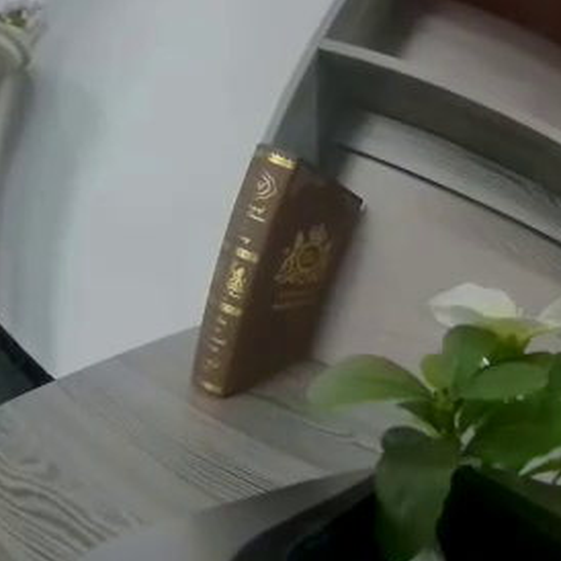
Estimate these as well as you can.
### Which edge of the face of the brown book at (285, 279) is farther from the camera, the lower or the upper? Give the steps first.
Normal (right, down, forward): [0.76, 0.40, -0.51]
Result: lower

